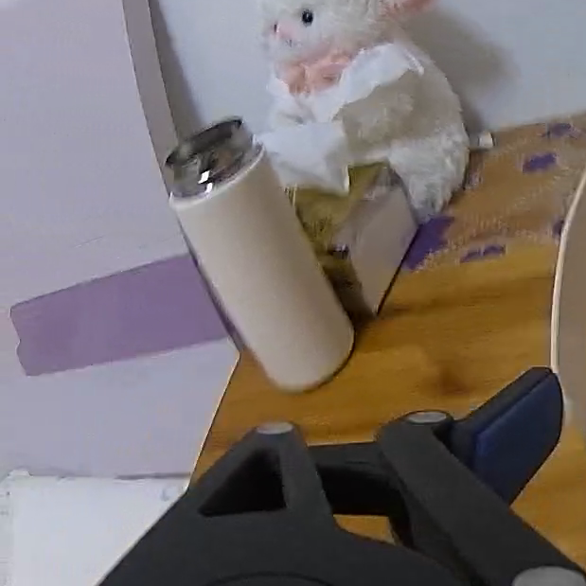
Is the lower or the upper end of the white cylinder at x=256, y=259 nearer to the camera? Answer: The upper end
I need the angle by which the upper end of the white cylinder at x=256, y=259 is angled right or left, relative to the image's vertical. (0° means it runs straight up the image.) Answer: Left by 27 degrees
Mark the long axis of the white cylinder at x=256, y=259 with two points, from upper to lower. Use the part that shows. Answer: x=198, y=134 and x=325, y=380
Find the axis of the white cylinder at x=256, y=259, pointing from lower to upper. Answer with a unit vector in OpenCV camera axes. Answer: (-0.44, -0.76, -0.47)
